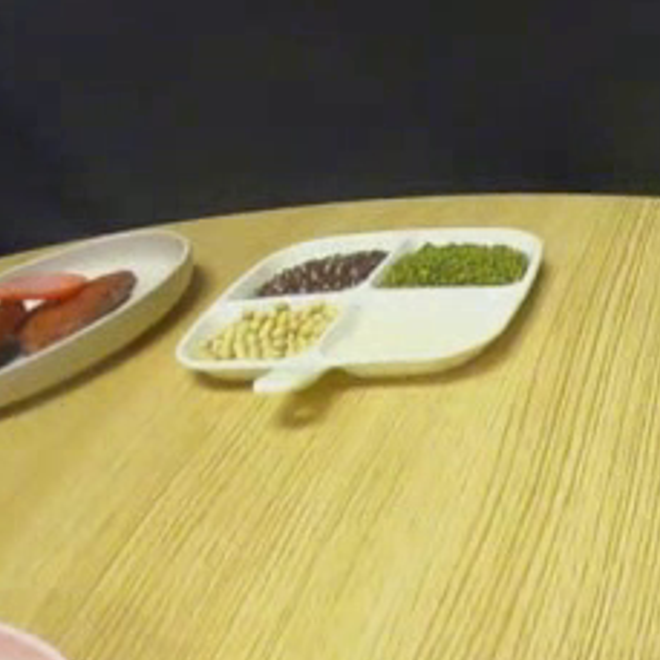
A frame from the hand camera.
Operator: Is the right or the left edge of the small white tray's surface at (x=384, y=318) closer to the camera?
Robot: Right.
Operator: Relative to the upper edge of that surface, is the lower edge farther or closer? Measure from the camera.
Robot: Closer.
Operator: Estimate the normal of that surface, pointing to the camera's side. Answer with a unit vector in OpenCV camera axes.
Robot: x=-0.26, y=-0.87, z=-0.42
